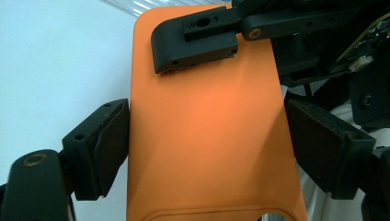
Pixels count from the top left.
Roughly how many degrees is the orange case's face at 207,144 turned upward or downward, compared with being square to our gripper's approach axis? upward by 31 deg
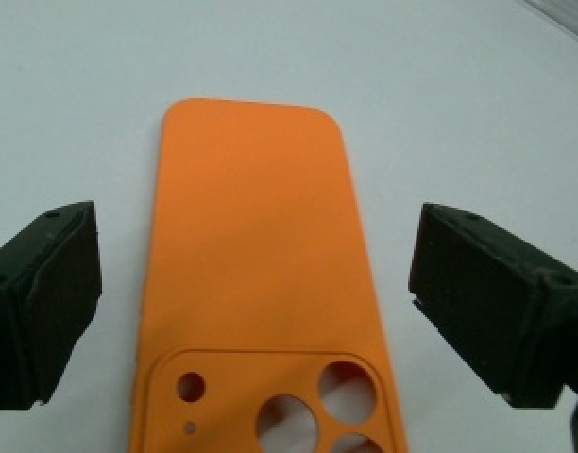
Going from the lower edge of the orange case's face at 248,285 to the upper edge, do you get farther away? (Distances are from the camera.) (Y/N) Y
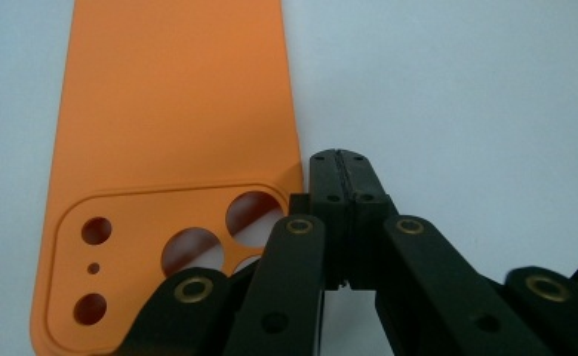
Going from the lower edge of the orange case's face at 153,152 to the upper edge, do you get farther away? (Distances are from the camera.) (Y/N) Y
